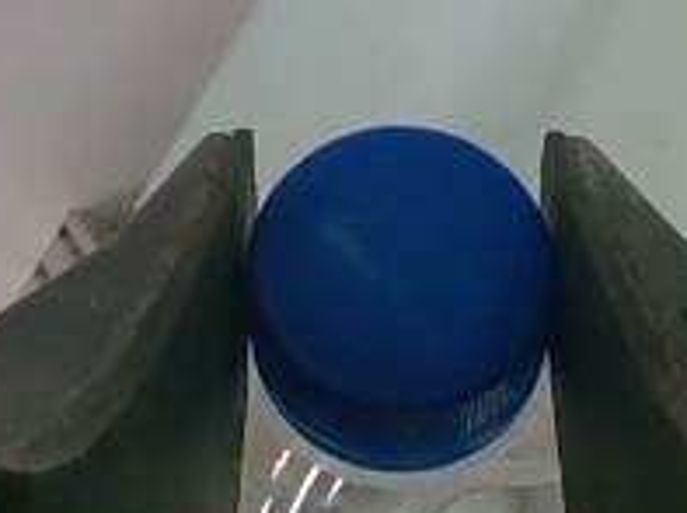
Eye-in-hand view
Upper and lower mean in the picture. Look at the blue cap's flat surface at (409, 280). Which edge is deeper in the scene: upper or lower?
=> upper
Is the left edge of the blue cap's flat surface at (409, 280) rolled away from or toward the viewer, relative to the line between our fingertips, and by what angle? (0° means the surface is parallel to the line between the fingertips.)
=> 2 degrees toward
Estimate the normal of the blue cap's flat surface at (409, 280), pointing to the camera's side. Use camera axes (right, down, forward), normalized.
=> x=-0.02, y=-0.33, z=-0.94
